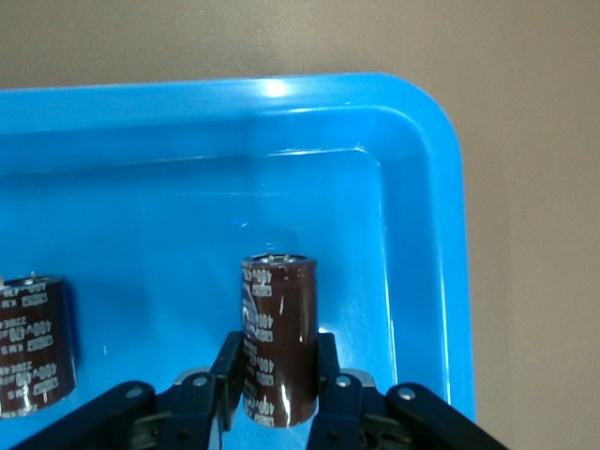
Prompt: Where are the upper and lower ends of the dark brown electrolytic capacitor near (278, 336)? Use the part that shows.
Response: (278, 254) and (279, 428)

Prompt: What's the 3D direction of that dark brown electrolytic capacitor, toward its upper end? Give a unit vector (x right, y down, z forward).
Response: [0.00, -1.00, -0.03]

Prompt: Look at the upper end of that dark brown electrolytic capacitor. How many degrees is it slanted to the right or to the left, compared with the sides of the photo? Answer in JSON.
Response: {"direction": "none", "degrees": 0}

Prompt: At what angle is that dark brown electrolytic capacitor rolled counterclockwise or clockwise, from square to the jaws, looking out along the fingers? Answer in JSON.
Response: {"direction": "CW", "degrees": 1}

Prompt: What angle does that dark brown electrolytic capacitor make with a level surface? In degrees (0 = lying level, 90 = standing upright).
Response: 1°.

